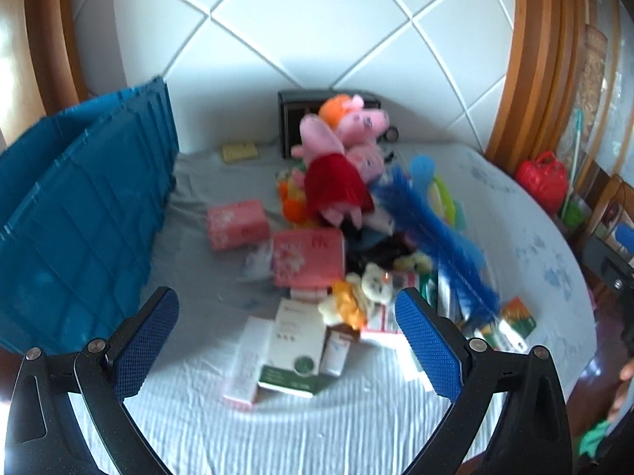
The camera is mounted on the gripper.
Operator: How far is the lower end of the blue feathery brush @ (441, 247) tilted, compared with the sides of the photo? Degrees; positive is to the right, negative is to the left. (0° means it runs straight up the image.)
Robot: 38
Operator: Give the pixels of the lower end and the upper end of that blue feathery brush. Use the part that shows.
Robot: (493, 320) and (381, 178)
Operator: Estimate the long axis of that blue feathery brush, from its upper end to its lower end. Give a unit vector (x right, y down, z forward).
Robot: (0.60, 0.77, -0.22)
